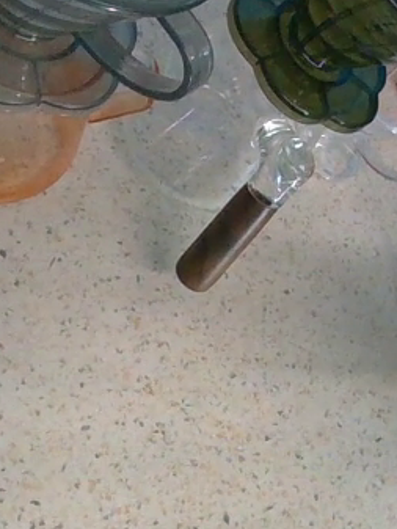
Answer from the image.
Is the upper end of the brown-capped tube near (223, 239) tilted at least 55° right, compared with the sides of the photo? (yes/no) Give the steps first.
Ends: upper (260, 194); lower (185, 285)
Result: no
